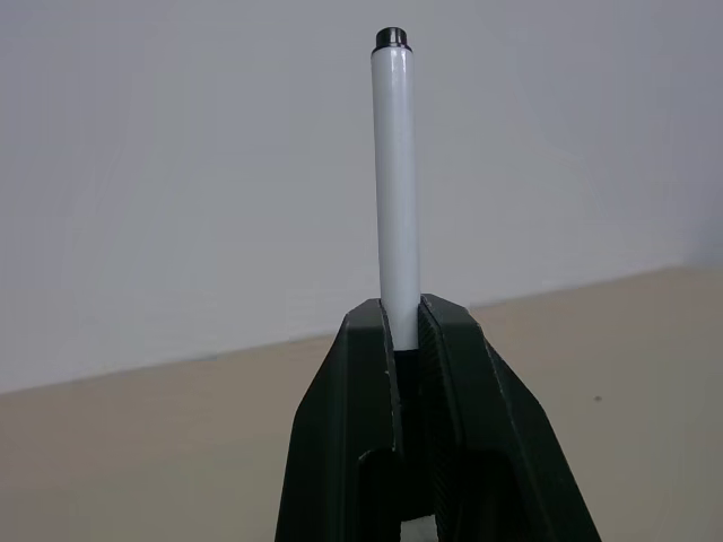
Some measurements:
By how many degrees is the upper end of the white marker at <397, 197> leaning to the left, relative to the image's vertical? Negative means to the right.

2

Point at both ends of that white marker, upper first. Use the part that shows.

<391, 28> and <401, 350>

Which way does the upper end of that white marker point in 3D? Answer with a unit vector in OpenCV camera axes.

x=-0.03, y=-1.00, z=0.00

